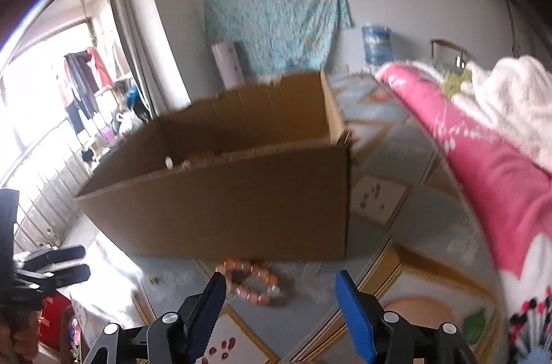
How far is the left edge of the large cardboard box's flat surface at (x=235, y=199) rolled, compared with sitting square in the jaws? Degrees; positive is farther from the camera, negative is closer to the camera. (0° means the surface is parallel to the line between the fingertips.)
7
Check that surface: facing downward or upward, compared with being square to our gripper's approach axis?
Down
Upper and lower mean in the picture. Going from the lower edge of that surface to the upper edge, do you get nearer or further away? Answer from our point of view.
Nearer
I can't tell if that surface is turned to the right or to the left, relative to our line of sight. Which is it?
Left
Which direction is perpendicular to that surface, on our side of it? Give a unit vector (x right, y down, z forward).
[-0.13, 0.67, -0.73]
